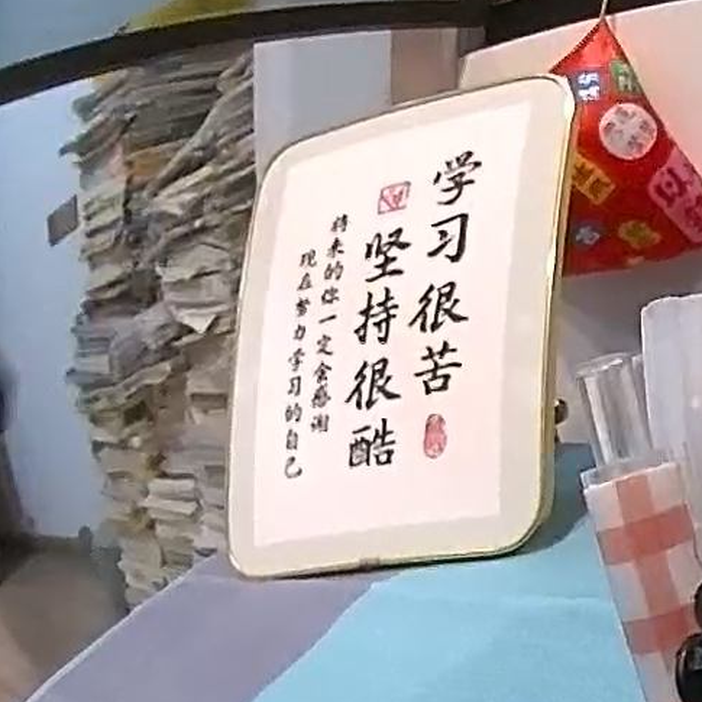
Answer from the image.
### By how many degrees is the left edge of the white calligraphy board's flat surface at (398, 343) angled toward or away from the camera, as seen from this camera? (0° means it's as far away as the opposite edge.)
31 degrees away from the camera.

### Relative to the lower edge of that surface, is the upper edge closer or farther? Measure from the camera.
Farther.

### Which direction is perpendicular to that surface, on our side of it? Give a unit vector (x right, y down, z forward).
[-0.55, -0.22, -0.80]

